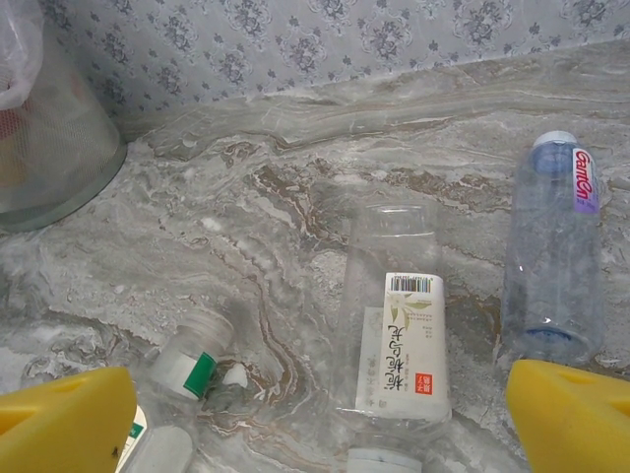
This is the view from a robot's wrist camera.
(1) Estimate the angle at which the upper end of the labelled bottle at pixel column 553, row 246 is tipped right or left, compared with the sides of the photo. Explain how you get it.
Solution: Ends: upper column 558, row 130; lower column 547, row 361
Result: 3° right
